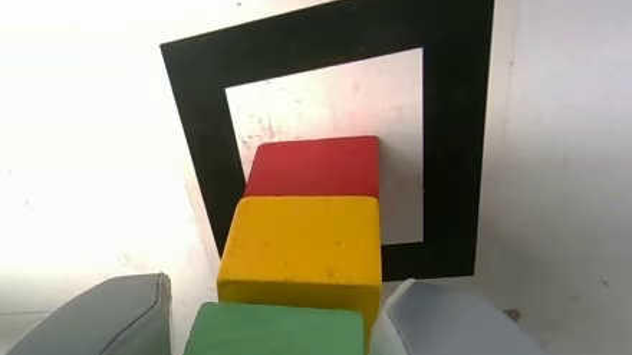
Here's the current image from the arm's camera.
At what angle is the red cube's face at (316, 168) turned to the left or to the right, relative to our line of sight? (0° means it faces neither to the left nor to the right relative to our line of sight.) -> 5° to the left
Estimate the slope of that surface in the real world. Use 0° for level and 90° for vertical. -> 90°
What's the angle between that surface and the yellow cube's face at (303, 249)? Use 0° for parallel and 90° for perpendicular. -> 3°
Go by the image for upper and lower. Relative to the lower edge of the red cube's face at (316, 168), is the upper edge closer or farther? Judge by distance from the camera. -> farther
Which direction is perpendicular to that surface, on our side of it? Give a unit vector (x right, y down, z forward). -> x=-0.04, y=-0.87, z=-0.48
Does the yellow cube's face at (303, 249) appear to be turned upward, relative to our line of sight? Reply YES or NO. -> YES
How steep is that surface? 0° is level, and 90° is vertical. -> 88°
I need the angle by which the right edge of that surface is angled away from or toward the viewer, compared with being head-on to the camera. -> 1° toward the viewer
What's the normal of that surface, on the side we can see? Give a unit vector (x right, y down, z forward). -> x=-0.01, y=-0.86, z=-0.51
